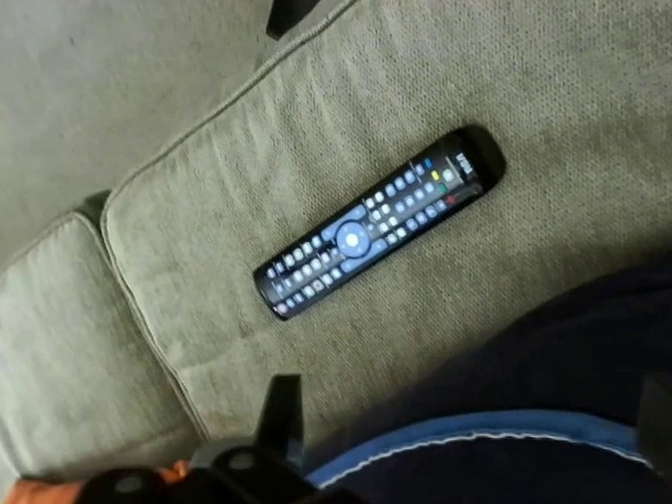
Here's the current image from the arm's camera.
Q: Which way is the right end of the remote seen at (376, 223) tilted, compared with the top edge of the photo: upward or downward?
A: Up
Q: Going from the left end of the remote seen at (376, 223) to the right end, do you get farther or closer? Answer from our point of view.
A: Closer
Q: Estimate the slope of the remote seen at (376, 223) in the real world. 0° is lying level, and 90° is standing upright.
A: 0 degrees
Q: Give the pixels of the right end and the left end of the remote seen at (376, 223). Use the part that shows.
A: (494, 140) and (264, 302)
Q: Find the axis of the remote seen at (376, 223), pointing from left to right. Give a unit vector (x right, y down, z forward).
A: [0.72, -0.50, -0.48]
